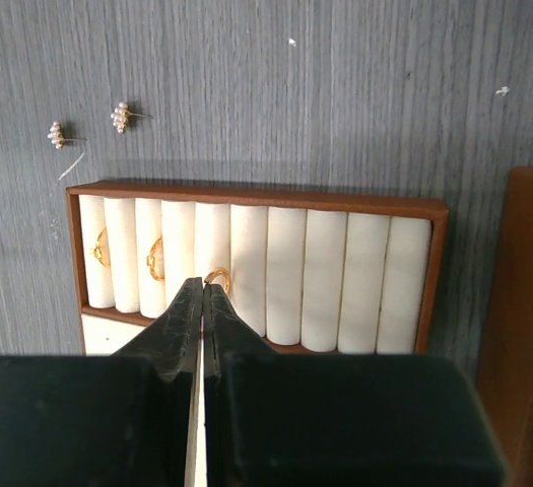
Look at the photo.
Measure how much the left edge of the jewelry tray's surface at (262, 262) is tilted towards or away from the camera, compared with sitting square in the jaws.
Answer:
23° away.
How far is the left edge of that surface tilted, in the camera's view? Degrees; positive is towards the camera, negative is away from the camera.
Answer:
-17
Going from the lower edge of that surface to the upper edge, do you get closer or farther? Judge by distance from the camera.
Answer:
Closer.
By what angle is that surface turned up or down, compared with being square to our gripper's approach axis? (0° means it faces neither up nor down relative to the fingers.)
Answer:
34° up.
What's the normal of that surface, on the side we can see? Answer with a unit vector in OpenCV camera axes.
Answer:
x=-0.27, y=0.25, z=-0.93
